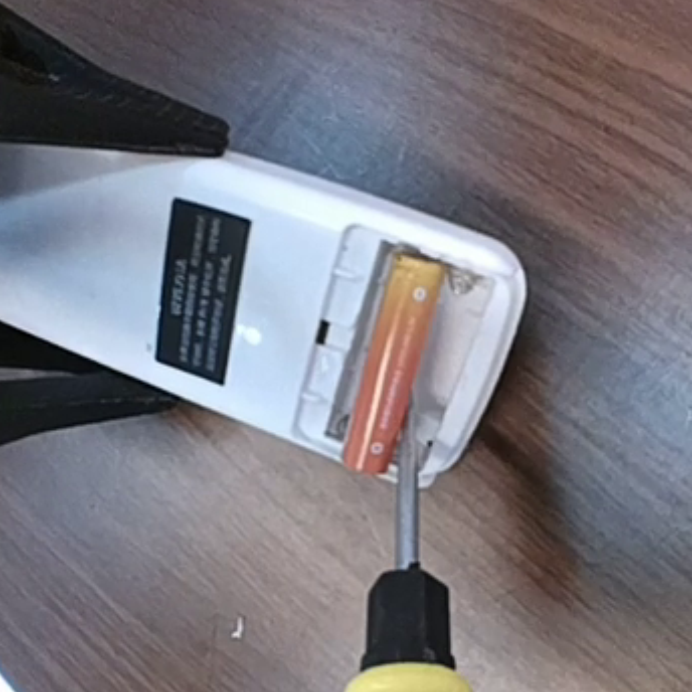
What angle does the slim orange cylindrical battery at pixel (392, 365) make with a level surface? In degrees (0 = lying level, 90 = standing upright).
17 degrees
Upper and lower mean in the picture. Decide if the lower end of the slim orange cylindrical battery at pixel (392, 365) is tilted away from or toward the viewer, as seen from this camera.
Away
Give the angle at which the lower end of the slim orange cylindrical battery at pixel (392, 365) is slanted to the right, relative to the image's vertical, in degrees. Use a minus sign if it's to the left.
-16
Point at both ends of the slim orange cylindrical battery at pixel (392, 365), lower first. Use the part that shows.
(362, 472) and (423, 258)
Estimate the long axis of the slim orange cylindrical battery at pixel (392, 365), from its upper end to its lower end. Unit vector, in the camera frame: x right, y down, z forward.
x=-0.23, y=0.92, z=0.31
